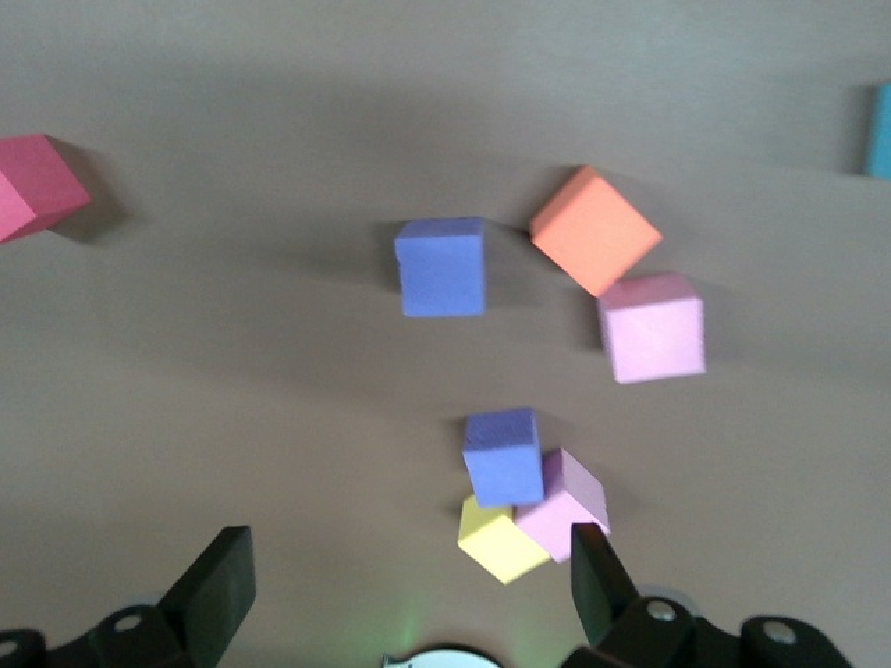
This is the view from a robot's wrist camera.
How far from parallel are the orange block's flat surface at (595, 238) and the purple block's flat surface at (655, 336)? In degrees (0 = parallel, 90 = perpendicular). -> 2 degrees.
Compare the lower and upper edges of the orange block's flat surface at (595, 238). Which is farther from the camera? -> Lower.
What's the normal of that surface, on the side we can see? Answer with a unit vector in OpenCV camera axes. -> (-0.16, 0.44, -0.88)
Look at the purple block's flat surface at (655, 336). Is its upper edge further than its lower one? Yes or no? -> No.
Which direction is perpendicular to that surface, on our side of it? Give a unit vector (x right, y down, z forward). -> (-0.15, 0.41, -0.90)
